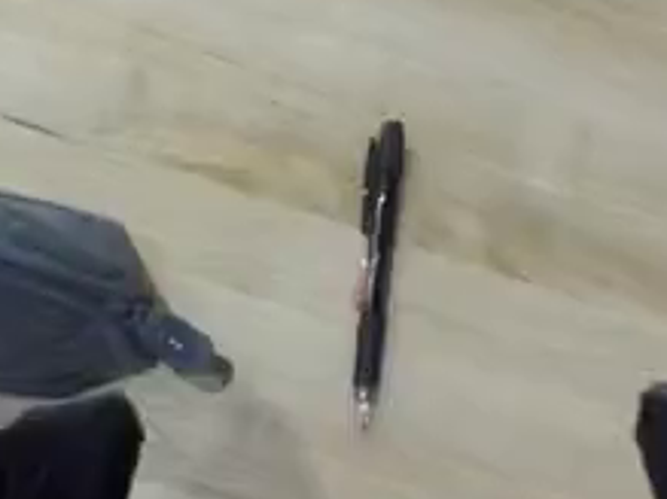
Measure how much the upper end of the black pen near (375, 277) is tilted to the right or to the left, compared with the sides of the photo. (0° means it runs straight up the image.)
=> Right by 4°
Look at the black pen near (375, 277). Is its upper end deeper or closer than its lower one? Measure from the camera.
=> Deeper
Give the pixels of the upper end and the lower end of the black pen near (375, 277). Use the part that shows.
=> (386, 122) and (364, 430)
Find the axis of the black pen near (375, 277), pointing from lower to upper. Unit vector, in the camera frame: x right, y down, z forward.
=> [0.08, -0.93, 0.35]
